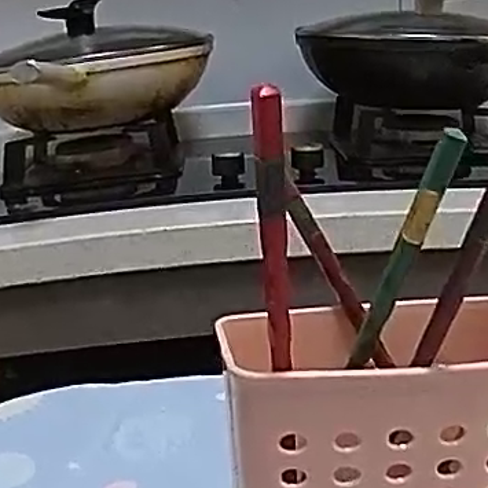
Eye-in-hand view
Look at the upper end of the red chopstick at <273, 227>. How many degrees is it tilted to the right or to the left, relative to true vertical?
1 degree left.
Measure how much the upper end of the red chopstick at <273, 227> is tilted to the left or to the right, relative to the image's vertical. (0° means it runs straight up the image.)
3 degrees left.
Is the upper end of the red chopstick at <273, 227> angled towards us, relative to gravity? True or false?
True.
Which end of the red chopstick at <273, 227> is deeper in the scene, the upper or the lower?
Lower.
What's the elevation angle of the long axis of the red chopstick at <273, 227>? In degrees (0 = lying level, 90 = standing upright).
73 degrees.
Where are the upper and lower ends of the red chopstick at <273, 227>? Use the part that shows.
<266, 84> and <280, 372>
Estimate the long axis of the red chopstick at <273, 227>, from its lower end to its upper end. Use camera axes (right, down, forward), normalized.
(-0.07, -0.84, -0.54)
